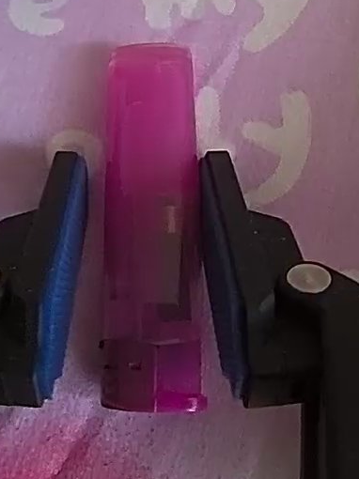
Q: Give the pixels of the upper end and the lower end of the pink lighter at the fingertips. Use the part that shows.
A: (152, 44) and (146, 413)
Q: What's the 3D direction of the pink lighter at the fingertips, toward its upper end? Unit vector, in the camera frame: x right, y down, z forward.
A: [0.00, -0.99, 0.13]
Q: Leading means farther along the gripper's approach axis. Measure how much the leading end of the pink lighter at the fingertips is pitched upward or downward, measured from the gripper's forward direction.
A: upward by 46 degrees
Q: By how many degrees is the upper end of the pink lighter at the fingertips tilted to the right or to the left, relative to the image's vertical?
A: to the right by 1 degree
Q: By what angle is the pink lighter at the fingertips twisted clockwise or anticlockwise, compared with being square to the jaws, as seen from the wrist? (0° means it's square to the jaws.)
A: clockwise by 2 degrees
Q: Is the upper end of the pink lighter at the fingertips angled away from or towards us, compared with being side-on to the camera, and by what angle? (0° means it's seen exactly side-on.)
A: away from us by 9 degrees
